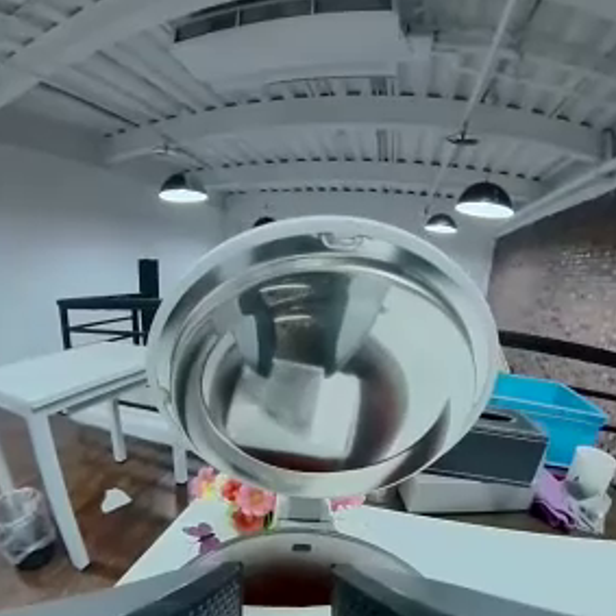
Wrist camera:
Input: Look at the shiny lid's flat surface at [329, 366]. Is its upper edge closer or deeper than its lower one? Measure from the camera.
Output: Closer.
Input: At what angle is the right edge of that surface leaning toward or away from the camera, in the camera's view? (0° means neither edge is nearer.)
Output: Away by 3 degrees.
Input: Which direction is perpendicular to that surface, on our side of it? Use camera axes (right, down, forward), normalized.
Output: x=0.00, y=0.44, z=-0.90
